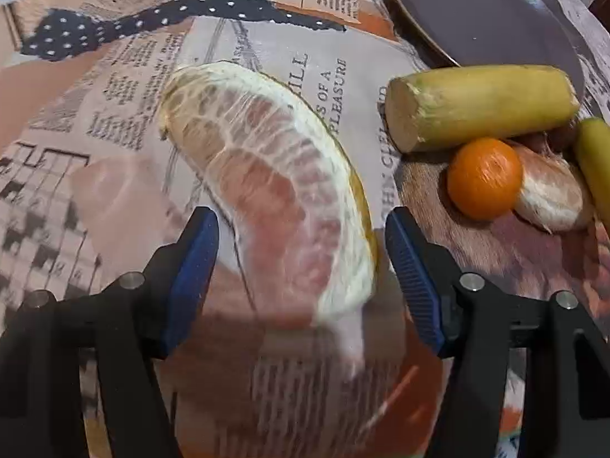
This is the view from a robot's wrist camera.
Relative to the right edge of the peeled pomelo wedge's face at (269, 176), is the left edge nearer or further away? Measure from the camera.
Further away.
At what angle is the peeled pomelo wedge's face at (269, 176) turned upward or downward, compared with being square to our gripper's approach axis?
33 degrees up.
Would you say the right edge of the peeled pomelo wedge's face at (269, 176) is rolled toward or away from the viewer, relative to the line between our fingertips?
Toward.
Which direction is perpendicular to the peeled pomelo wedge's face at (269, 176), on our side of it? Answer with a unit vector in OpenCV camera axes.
[-0.16, -0.01, -0.99]
